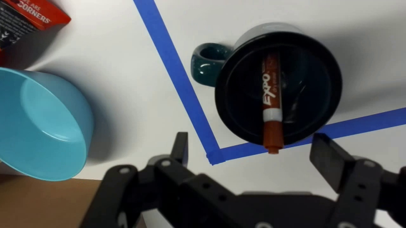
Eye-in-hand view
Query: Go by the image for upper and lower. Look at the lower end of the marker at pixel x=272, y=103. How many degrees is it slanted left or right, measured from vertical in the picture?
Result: 1 degree right.
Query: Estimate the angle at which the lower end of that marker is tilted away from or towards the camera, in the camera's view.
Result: 24 degrees towards the camera.
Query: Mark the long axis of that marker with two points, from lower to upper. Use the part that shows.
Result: x=273, y=154 and x=271, y=52
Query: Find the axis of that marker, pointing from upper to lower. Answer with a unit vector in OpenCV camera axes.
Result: (-0.08, 0.94, -0.34)
